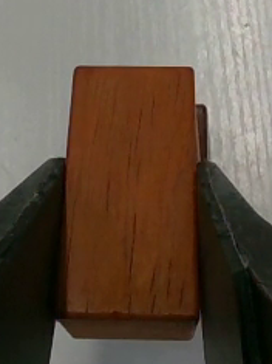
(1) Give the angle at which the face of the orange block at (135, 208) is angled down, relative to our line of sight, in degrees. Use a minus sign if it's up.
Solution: -18
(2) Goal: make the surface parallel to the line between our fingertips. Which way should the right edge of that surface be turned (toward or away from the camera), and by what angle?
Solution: 0°
